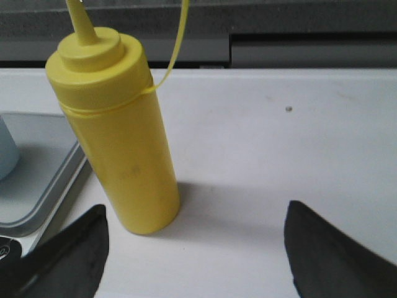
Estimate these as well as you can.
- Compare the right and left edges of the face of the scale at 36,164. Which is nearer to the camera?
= the right edge
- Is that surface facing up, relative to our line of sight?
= yes
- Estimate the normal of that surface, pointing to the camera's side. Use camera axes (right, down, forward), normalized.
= x=-0.10, y=-0.68, z=-0.72
